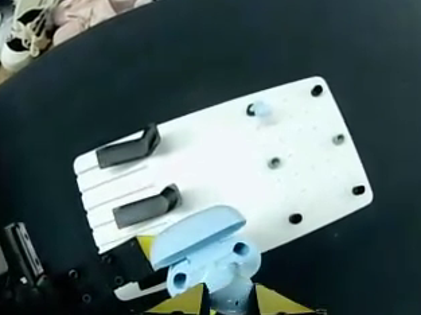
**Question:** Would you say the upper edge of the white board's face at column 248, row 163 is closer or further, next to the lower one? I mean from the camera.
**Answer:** further

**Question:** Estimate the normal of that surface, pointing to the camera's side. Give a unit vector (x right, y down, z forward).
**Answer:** x=0.00, y=-0.21, z=-0.98

